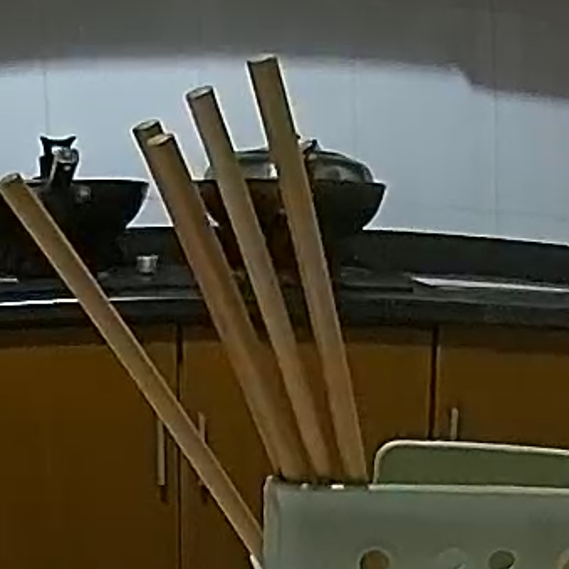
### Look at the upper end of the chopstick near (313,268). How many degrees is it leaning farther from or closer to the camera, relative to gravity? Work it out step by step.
Ends: upper (261,57); lower (357,482)
Axis, lower to upper (right, down, forward): (-0.20, -0.88, -0.43)
Up: (0.02, -1.00, -0.04)
Result: closer to the camera by 24 degrees

